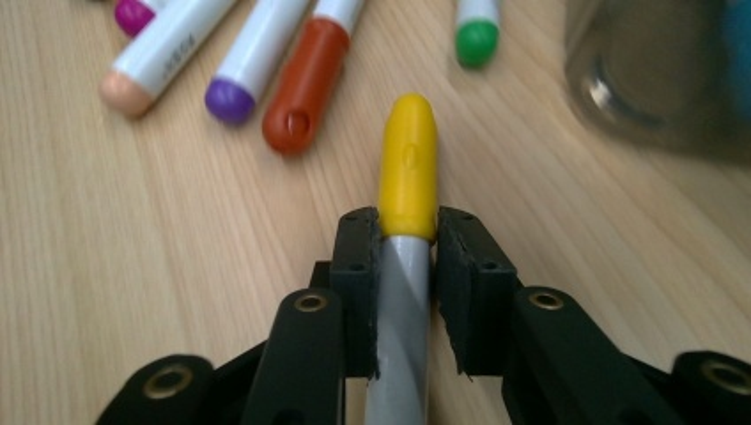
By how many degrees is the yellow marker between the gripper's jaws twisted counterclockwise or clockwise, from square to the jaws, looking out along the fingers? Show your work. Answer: Ends: upper (408, 94); lower (408, 241)
Axis, lower to upper (right, down, forward): [0.03, -0.94, 0.35]
Fingers: [-0.01, -0.31, 0.95]
Result: Clockwise by 2°.
